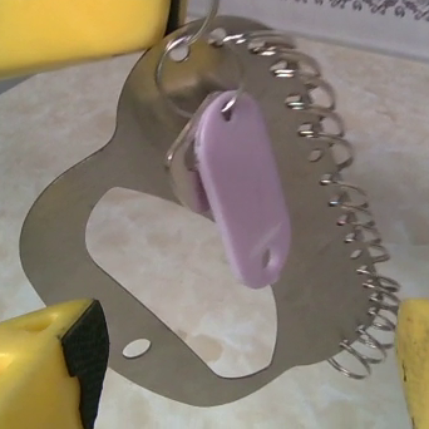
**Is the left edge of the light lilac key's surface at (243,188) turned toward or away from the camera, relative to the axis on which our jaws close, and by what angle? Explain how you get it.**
Normal (right, down, forward): (0.67, 0.24, -0.70)
Line between the fingertips: (1.00, 0.00, -0.06)
Result: 45 degrees toward the camera.

